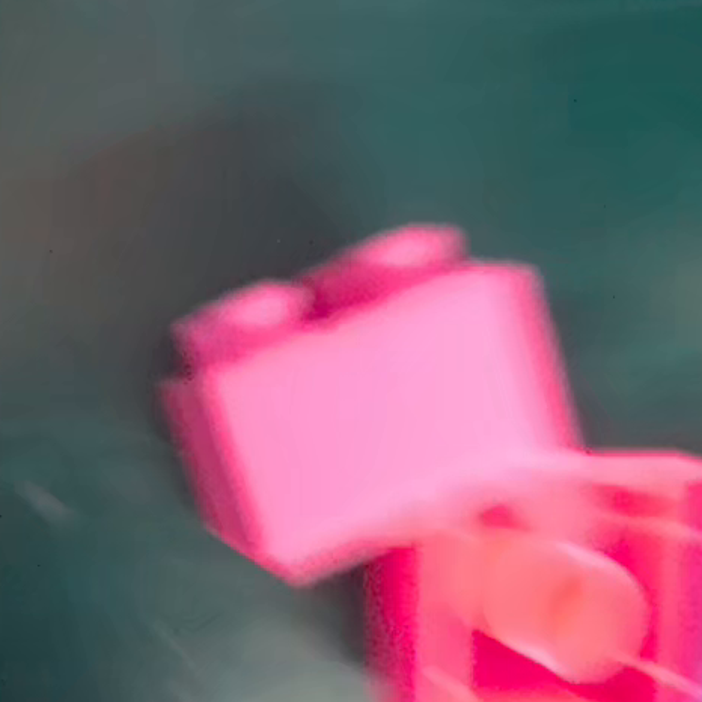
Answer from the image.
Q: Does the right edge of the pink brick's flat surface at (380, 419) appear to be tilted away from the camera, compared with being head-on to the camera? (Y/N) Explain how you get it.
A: Normal (right, down, forward): x=0.26, y=0.00, z=-0.97
Result: Y
